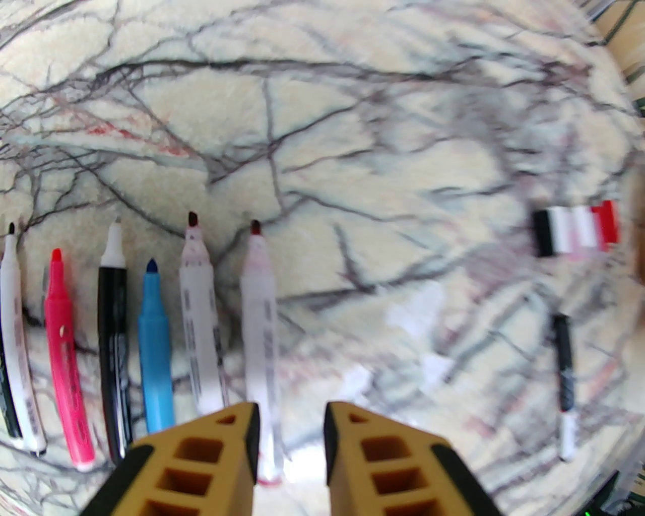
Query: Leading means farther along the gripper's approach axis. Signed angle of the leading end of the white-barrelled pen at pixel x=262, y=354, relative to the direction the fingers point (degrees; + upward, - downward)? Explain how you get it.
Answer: Ends: upper x=254, y=220; lower x=275, y=483
Axis, lower to upper (right, down, forward): [-0.08, -0.99, 0.12]
Fingers: [-0.12, -0.48, 0.87]
Result: 54
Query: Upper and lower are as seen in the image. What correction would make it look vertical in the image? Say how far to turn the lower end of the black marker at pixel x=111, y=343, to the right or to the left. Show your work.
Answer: Ends: lower x=125, y=464; upper x=116, y=218
Result: Turn it left by 2°.
